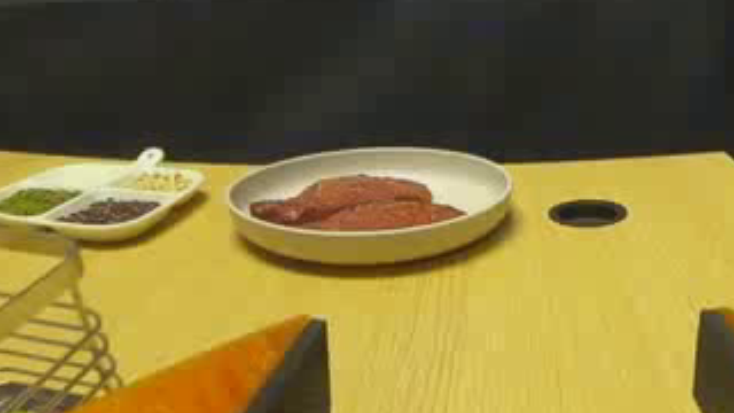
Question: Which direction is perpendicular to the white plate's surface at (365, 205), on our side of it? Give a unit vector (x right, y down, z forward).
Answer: (-0.12, -0.92, -0.38)

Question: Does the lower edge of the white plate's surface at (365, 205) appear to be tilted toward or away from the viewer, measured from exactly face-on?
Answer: Toward the viewer

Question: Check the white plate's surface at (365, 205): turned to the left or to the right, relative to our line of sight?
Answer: To the left

